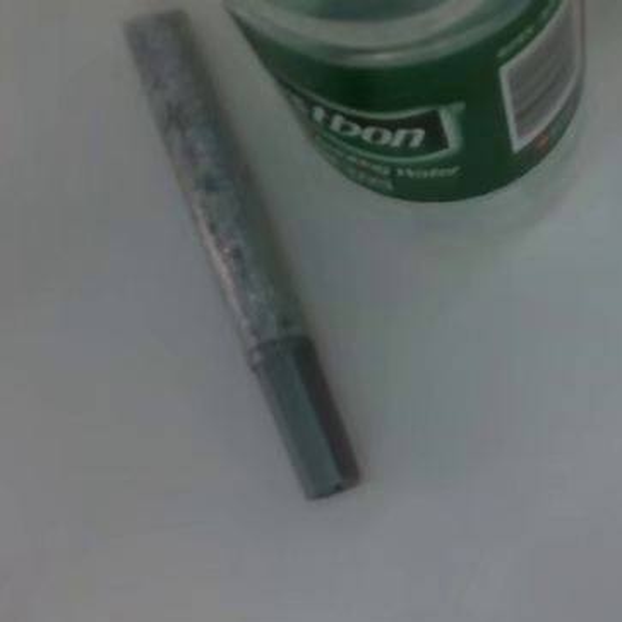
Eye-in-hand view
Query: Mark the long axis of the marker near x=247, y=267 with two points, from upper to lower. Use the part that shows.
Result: x=147, y=14 and x=337, y=492
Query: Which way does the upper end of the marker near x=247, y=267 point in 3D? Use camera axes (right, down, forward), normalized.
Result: [-0.34, -0.89, 0.31]
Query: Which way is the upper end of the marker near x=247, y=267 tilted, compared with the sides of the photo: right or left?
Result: Left.
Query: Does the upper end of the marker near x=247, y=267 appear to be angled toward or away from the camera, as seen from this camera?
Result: Away from the camera.
